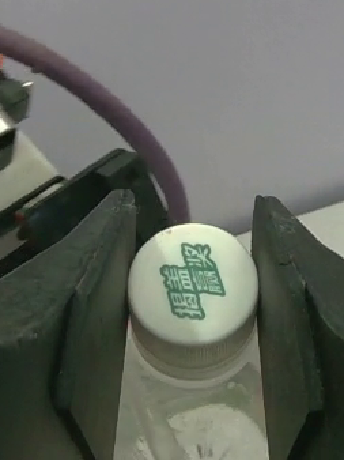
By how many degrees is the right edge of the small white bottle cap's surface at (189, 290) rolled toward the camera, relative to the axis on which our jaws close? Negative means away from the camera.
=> 6
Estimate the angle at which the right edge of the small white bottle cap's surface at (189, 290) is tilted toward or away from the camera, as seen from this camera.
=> 8° toward
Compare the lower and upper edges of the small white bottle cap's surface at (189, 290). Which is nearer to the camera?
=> lower
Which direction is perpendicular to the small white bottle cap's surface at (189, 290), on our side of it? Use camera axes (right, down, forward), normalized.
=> (-0.16, -0.40, -0.90)
